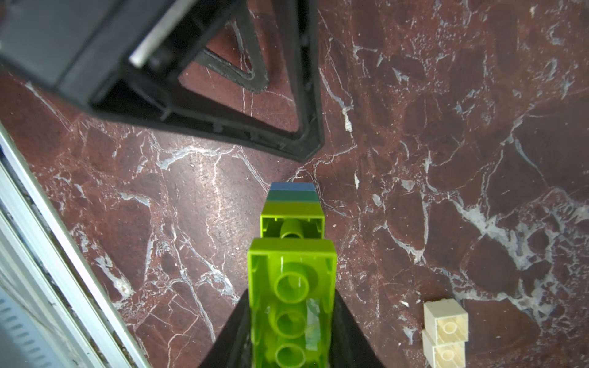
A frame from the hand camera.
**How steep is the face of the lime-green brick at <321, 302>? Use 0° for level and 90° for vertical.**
9°

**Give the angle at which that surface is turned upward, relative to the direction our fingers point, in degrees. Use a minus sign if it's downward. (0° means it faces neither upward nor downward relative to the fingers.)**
19

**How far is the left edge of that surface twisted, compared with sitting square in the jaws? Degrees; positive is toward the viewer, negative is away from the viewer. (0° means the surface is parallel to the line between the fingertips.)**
-8

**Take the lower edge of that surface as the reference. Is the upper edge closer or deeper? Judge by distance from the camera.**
Closer

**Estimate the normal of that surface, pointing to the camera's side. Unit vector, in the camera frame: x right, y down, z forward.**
[-0.12, 0.13, -0.98]

